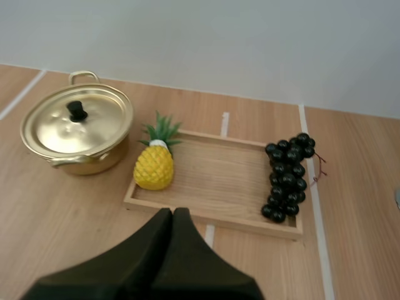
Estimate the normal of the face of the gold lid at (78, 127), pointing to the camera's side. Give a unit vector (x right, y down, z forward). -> [0.13, -0.52, -0.85]
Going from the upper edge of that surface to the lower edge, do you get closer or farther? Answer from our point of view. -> closer
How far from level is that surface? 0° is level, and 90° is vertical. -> 13°
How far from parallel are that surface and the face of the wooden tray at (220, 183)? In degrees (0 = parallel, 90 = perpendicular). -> 12°
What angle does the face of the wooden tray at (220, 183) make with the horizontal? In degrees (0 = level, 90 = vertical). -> 1°
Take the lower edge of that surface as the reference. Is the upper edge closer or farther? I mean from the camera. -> farther
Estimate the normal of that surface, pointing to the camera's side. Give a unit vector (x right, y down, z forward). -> [0.05, -0.67, -0.74]
